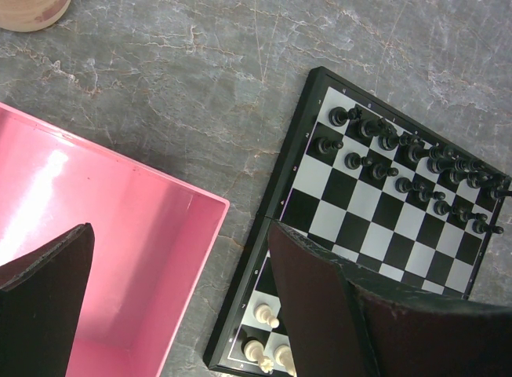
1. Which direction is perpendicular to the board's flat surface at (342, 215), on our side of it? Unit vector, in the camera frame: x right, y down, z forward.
(0.46, 0.09, -0.88)
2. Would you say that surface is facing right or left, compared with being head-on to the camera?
right
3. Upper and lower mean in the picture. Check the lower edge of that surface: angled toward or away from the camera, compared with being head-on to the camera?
away
